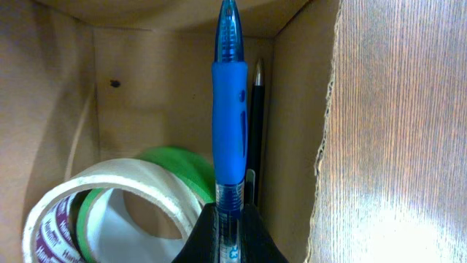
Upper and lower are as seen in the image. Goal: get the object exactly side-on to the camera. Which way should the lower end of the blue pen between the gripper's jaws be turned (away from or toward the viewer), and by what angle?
turn it toward the viewer by 14 degrees
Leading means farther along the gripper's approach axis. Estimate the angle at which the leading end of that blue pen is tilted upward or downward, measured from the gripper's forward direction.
up by 75 degrees
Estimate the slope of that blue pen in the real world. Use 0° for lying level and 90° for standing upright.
1 degree
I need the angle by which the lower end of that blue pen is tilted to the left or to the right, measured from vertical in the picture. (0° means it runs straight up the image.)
left by 1 degree
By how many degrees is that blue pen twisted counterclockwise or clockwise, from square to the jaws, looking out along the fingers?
0 degrees
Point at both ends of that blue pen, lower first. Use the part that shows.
column 228, row 261 and column 232, row 0
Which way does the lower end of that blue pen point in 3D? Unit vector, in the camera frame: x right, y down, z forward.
(-0.02, 0.98, 0.19)
